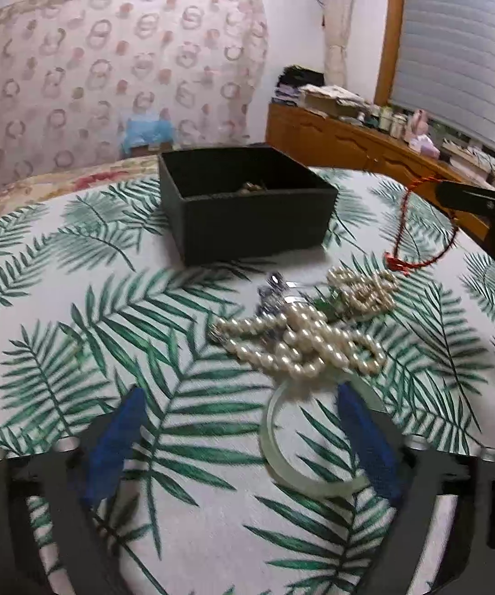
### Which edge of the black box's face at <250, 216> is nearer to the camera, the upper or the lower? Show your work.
Normal (right, down, forward): x=0.37, y=0.70, z=-0.62
Result: Upper.

